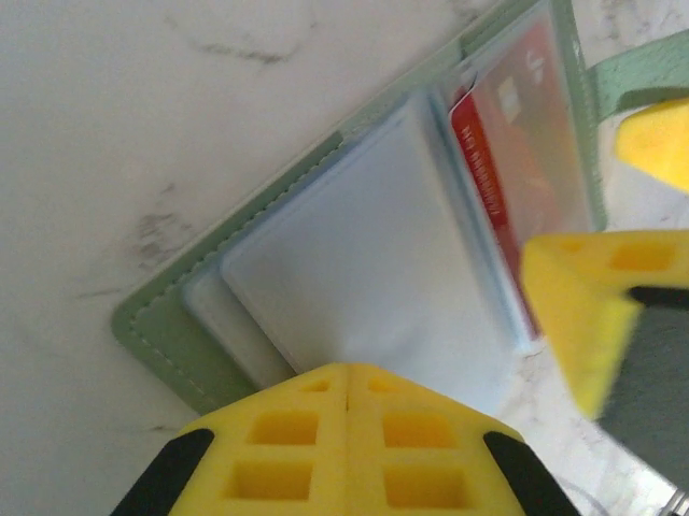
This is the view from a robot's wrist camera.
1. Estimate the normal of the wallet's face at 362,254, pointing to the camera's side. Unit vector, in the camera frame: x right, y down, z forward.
[0.54, 0.13, -0.83]
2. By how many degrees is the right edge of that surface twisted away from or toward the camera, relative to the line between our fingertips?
33 degrees away from the camera
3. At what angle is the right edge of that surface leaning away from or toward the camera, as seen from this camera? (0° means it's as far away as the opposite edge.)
35 degrees away from the camera
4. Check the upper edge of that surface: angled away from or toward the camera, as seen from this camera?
toward the camera
